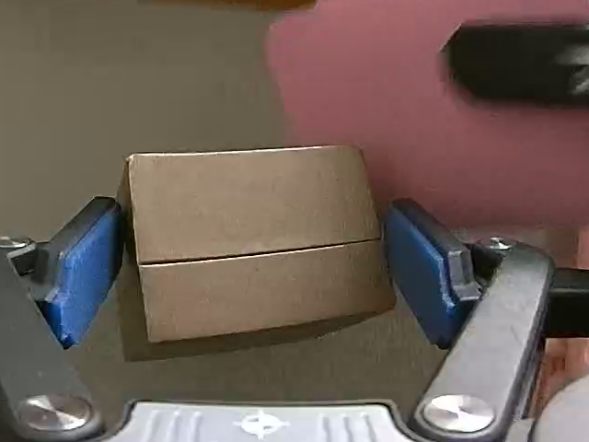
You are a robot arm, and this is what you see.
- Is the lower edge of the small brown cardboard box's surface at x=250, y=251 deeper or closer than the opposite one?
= closer
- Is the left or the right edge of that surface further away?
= right
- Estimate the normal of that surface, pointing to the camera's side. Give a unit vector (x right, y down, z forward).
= [0.32, -0.20, -0.93]
